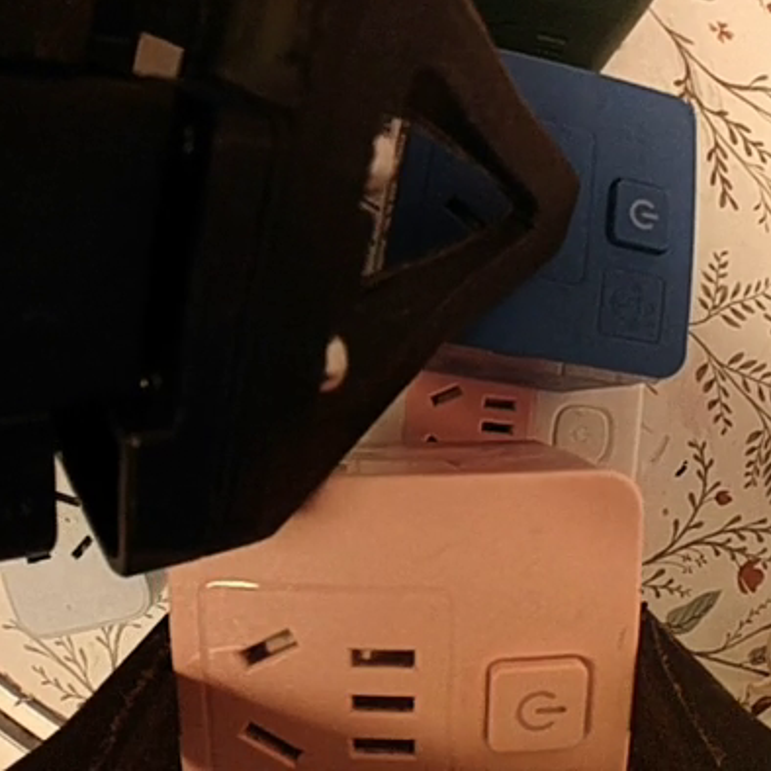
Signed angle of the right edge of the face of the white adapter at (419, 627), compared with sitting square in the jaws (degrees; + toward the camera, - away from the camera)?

-2

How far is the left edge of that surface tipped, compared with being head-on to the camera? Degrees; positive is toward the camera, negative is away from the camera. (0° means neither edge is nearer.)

3

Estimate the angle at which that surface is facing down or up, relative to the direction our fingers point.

34° up.

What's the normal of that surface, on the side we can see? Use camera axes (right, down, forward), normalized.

x=0.00, y=-0.03, z=-1.00

